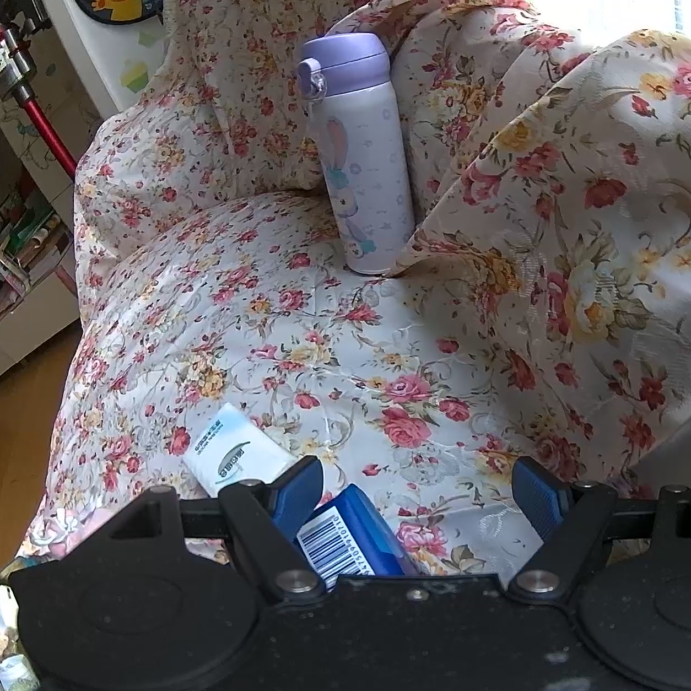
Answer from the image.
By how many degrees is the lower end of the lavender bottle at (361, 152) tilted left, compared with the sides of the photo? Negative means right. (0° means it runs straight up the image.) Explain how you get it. Ends: lower (387, 273); upper (338, 33)
Result: -12
